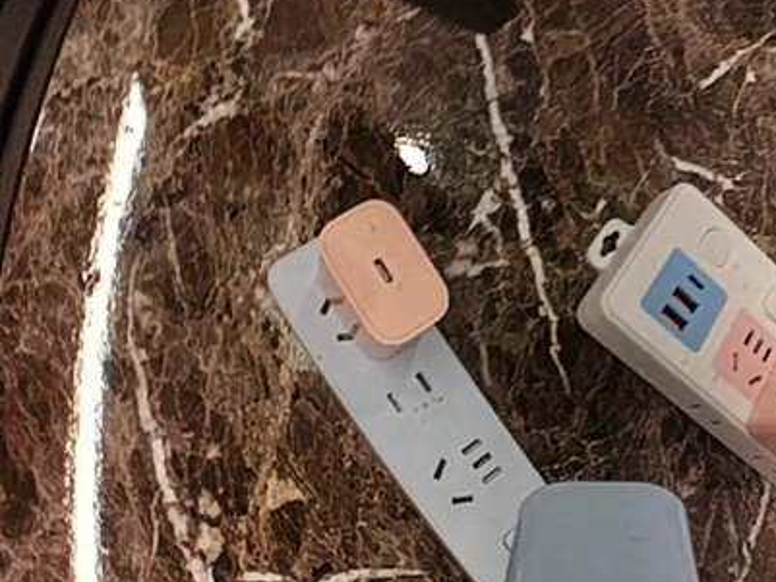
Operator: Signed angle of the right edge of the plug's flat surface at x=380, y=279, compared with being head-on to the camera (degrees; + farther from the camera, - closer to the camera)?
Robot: 7
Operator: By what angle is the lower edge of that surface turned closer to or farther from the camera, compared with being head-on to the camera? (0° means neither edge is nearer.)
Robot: Closer by 13 degrees.
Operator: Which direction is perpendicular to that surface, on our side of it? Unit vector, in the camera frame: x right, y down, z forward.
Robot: [0.12, -0.21, -0.97]
